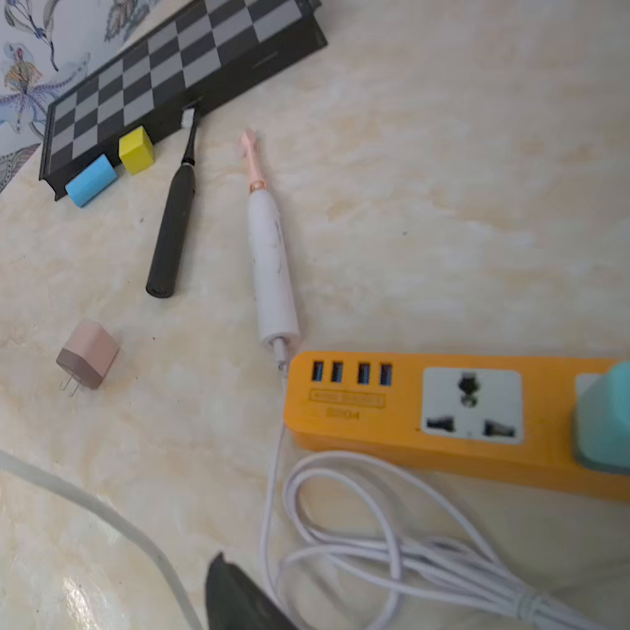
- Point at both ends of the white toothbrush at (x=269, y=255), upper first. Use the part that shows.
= (x=250, y=127) and (x=286, y=376)
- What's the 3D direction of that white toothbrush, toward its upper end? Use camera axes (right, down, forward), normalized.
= (-0.16, -0.81, 0.56)
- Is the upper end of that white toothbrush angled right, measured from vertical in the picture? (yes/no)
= No.
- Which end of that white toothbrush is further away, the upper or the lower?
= Upper.
